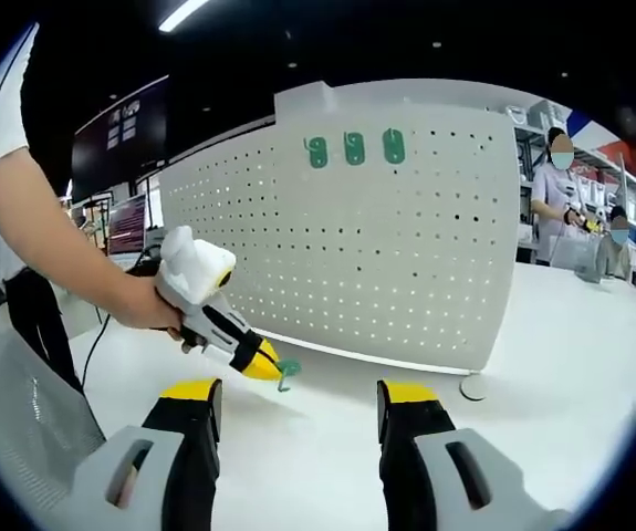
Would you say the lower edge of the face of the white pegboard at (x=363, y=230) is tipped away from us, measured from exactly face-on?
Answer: Yes
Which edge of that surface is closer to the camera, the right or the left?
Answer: Right
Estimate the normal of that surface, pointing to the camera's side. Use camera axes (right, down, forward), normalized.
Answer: (-0.42, 0.27, -0.87)
